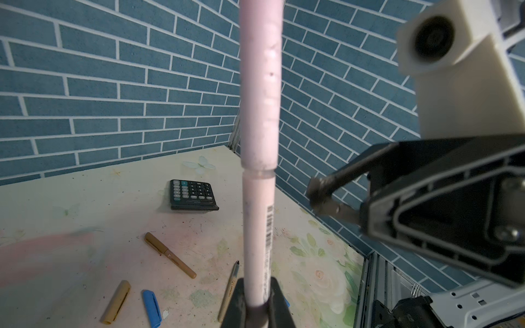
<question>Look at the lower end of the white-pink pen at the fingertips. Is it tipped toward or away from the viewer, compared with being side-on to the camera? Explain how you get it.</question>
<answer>Ends: lower (256, 315); upper (262, 0)
Axis, upper to lower (right, down, forward): (-0.02, 0.98, 0.20)
Result: away</answer>
